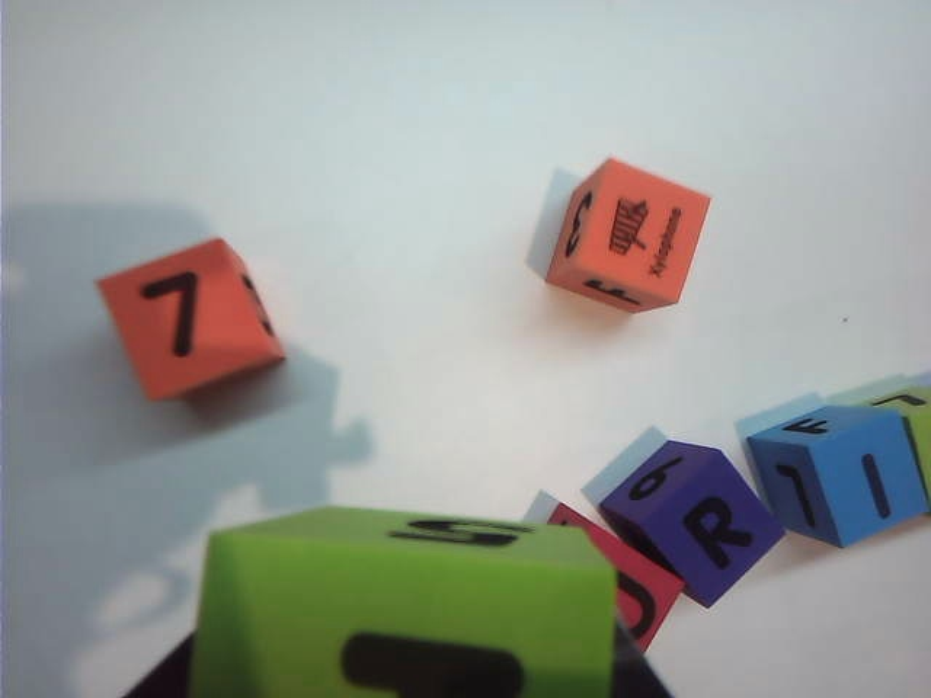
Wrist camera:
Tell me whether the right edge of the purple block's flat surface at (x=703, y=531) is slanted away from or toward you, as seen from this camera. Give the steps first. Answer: Normal (right, down, forward): (0.14, -0.03, -0.99)
Result: away from me
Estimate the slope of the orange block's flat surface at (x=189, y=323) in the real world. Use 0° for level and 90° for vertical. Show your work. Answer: Normal (right, down, forward): (0.15, 0.01, -0.99)
Up: (0.14, -0.01, -0.99)
Result: 1°
